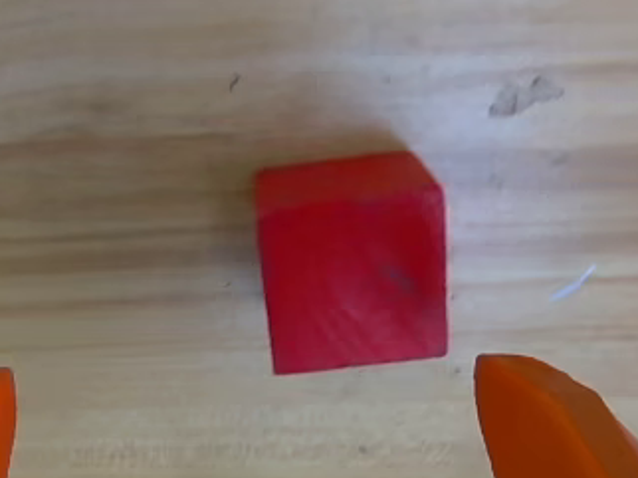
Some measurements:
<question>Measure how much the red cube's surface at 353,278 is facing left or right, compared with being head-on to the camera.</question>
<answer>7 deg right.</answer>
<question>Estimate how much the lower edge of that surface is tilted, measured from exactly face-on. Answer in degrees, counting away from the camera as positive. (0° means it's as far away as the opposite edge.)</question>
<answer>19</answer>
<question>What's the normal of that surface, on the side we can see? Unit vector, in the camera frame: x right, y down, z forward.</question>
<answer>[0.08, 0.28, -0.96]</answer>
